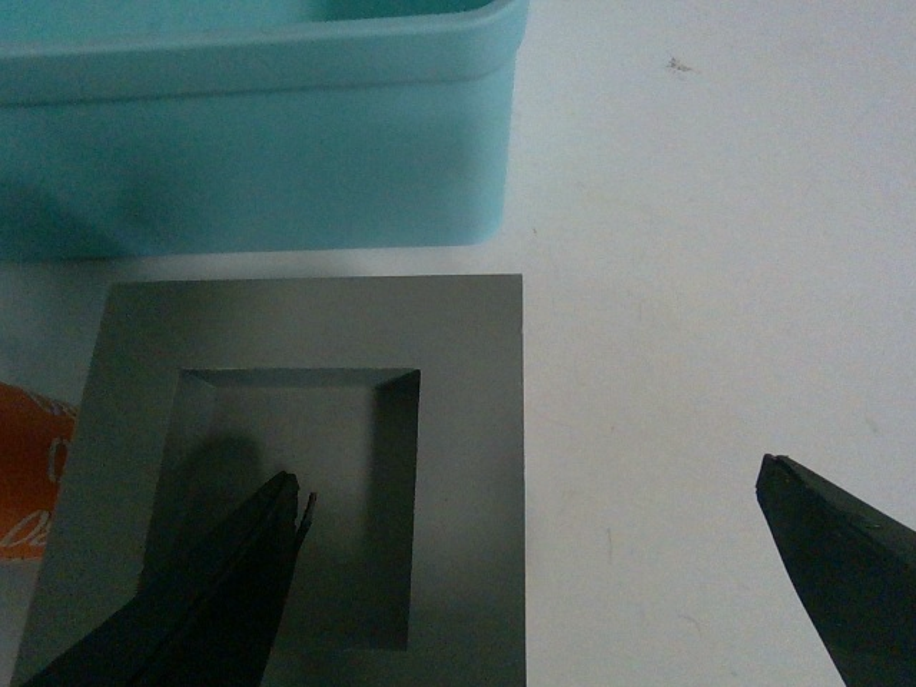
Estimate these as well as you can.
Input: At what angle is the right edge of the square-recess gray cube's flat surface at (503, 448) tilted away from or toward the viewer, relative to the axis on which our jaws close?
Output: Toward by 6°
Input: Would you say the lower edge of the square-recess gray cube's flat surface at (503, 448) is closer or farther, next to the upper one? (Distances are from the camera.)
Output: Closer
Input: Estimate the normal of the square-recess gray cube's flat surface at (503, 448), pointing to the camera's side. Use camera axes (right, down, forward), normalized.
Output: (-0.09, -0.36, -0.93)
